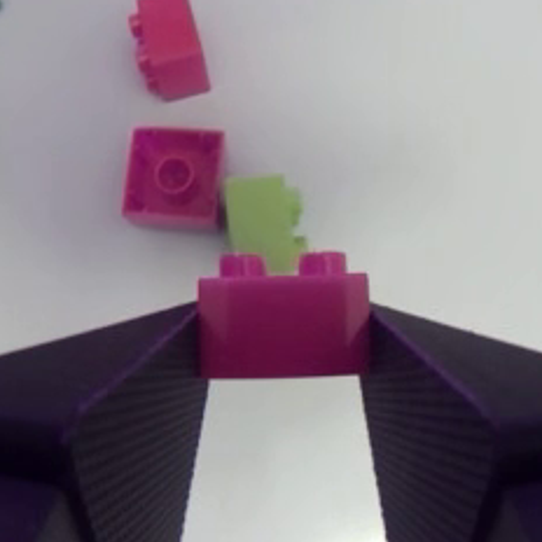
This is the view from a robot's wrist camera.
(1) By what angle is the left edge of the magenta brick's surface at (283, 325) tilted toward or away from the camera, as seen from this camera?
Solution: away by 1°
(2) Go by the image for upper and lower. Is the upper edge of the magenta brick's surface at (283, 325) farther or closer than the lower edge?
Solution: closer
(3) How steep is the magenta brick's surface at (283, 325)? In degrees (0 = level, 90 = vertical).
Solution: 13°
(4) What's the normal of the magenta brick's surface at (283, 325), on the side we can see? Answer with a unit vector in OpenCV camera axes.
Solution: x=-0.05, y=0.11, z=-0.99
